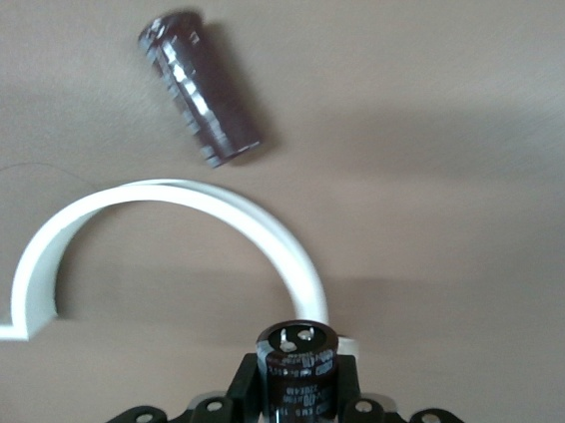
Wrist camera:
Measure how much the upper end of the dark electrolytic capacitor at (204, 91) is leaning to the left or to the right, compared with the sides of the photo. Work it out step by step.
Ends: upper (163, 16); lower (238, 155)
Result: 28° left.
